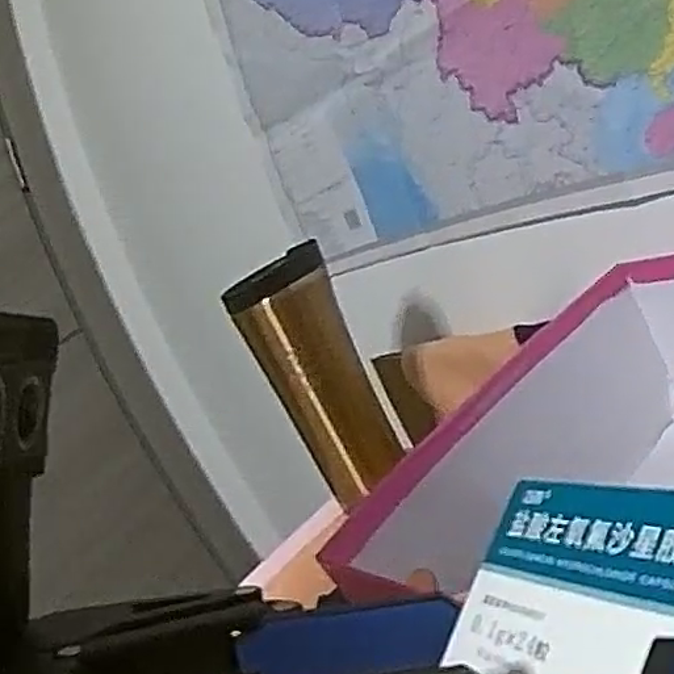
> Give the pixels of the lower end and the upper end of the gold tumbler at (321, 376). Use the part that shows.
(378, 492) and (270, 258)
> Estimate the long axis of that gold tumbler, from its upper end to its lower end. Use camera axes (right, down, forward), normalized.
(0.42, 0.88, 0.24)
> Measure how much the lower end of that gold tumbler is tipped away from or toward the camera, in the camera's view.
16° away from the camera
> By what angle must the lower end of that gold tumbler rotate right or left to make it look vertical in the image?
turn it 25° left
